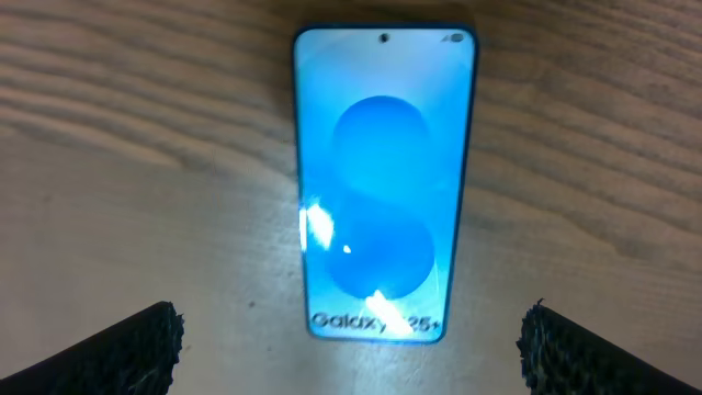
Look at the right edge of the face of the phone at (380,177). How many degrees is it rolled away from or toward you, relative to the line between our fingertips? Toward me by 3°.
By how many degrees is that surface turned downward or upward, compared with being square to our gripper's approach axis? Upward by 6°.
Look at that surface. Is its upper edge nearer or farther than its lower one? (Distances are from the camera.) Nearer.
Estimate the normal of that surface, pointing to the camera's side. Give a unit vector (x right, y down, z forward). [-0.06, 0.35, -0.94]
